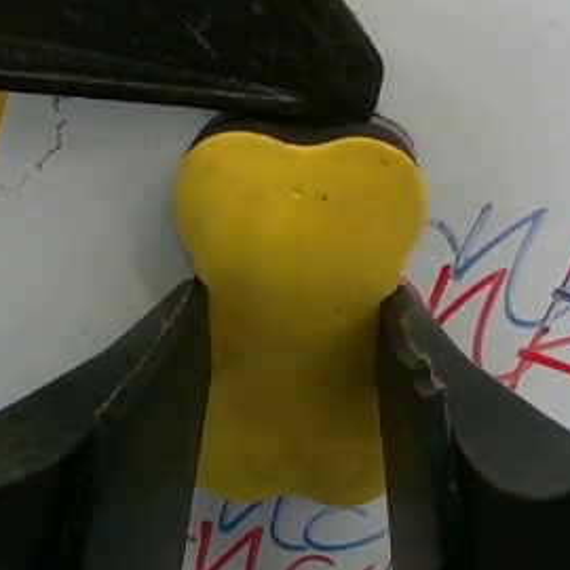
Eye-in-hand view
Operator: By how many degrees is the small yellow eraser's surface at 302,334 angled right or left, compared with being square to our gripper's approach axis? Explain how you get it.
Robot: Normal (right, down, forward): x=-0.06, y=0.48, z=-0.88
Fingers: x=0.04, y=-0.83, z=0.56
Result: 0°
